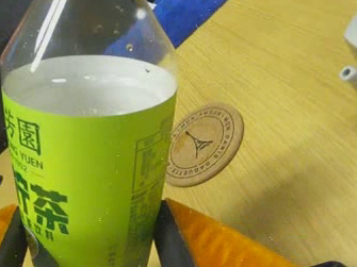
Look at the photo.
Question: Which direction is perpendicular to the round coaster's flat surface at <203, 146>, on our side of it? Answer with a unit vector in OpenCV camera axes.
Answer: x=-0.60, y=-0.54, z=-0.59

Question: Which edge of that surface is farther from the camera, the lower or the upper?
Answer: upper

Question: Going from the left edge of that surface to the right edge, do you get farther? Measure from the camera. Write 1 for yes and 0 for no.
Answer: 0

